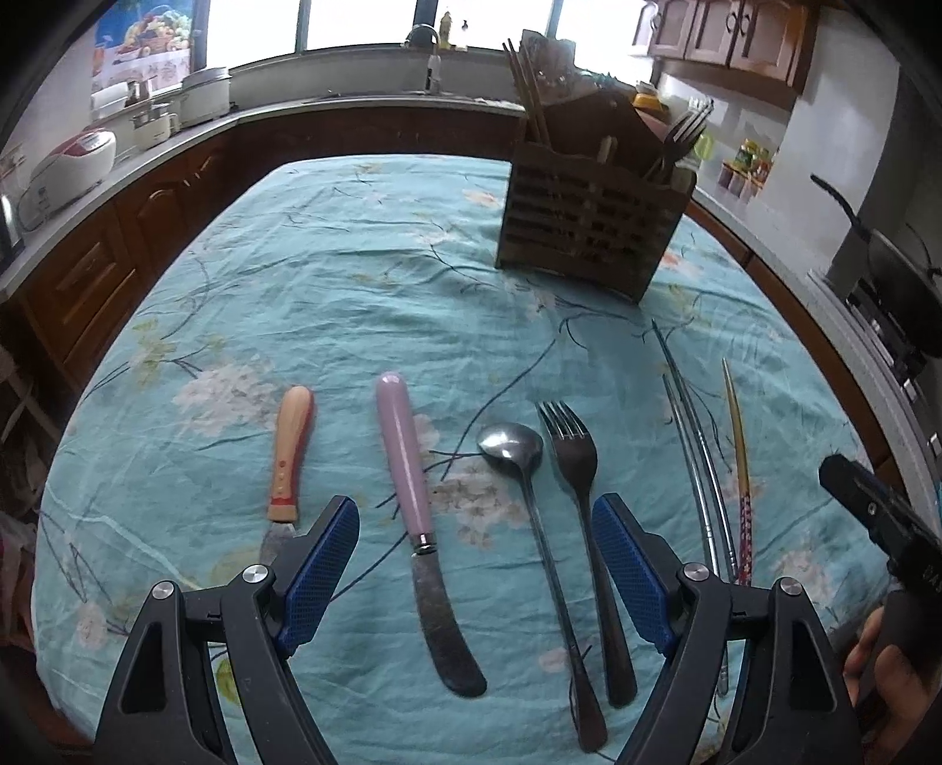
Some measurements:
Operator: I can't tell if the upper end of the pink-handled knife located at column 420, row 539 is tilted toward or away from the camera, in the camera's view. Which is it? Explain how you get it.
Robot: Ends: upper column 390, row 371; lower column 461, row 701
Axis, lower to upper (right, down, forward): x=-0.24, y=-0.78, z=0.58
Result: Away from the camera
